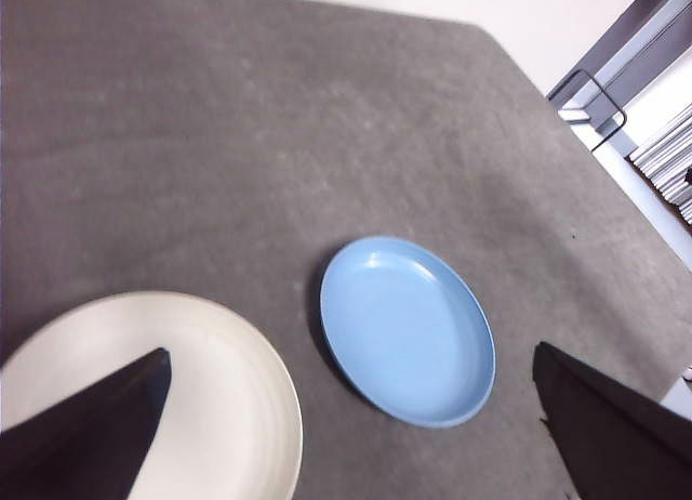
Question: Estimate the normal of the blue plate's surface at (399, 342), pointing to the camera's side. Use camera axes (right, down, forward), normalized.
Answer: [0.44, -0.55, -0.71]

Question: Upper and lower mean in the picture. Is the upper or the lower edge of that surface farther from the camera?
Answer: The upper edge

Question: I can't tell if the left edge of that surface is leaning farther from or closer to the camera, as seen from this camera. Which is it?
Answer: Closer

